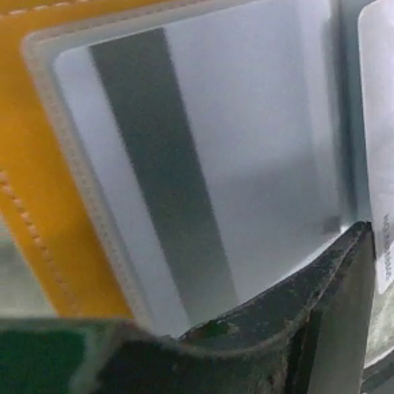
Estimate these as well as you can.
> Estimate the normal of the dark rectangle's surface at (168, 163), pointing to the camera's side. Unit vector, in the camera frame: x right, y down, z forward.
(0.42, 0.45, -0.79)
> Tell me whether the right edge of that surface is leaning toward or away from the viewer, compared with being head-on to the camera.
Away.
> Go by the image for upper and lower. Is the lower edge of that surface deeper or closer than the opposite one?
Deeper.
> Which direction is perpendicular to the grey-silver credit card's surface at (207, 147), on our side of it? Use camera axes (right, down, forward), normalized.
(0.41, 0.45, -0.79)
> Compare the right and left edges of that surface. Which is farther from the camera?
Right.
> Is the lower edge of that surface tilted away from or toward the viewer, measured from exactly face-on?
Away.
